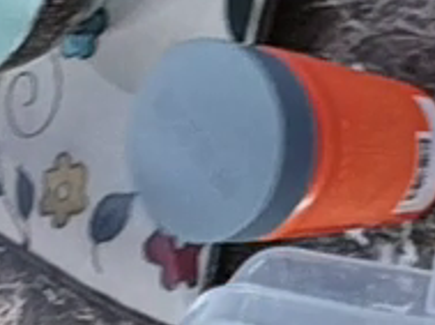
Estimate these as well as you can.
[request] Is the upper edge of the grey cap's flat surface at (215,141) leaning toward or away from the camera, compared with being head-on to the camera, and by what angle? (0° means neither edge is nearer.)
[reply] 3 degrees away from the camera
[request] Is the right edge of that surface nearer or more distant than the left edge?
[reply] Nearer
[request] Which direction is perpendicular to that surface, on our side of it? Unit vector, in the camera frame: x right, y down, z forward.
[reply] x=-0.62, y=-0.02, z=-0.78
